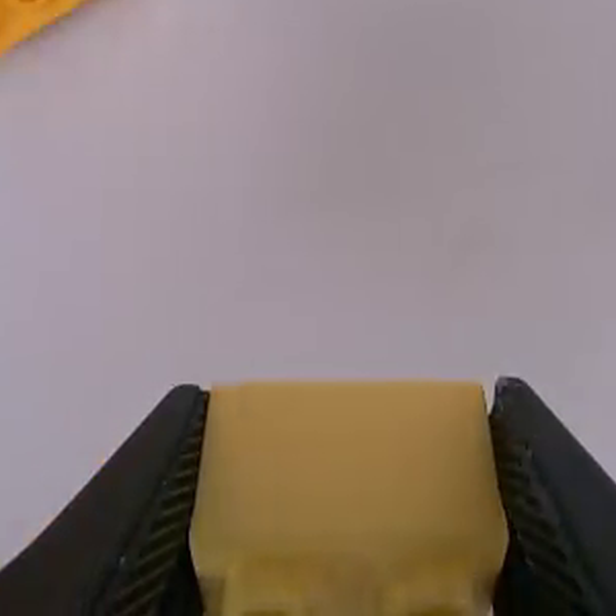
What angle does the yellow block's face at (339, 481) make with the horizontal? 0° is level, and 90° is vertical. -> 64°
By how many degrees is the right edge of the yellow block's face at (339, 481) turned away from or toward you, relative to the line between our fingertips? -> 2° away from me
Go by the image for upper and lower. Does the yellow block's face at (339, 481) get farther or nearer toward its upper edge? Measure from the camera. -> farther
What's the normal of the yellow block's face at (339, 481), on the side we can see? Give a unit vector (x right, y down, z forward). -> [-0.02, -0.55, -0.83]
